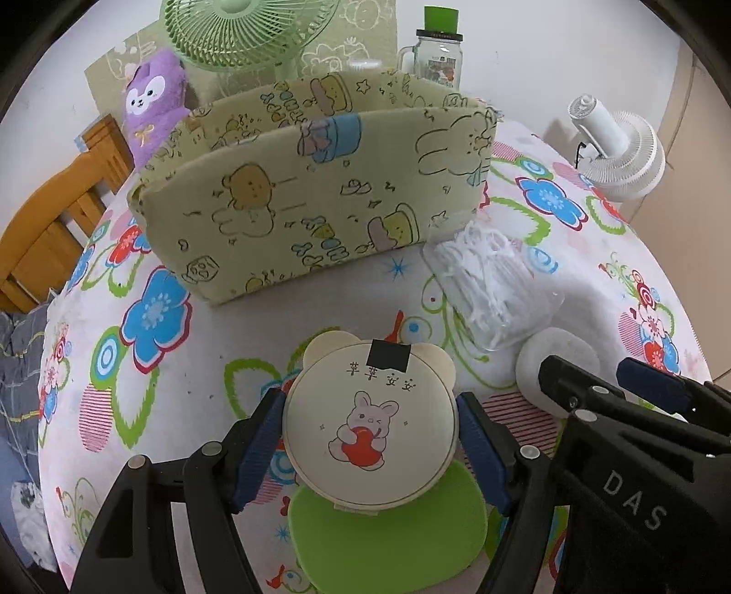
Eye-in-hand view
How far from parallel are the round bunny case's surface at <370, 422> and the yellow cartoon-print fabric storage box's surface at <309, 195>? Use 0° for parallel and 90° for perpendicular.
88 degrees

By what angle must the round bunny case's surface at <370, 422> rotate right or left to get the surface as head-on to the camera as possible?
0 degrees

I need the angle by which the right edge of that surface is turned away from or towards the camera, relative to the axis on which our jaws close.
towards the camera by 1 degree

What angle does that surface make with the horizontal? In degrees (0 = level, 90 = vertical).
3 degrees

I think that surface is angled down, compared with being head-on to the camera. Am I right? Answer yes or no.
no

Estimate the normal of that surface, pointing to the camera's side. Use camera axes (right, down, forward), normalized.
(-0.01, -0.58, -0.81)

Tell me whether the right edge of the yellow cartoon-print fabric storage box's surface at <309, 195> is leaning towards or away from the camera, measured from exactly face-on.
away from the camera

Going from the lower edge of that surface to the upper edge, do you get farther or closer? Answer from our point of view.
closer

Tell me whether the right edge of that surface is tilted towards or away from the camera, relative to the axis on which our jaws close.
away from the camera

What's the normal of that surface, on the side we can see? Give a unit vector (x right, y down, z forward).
(0.32, 0.79, -0.52)

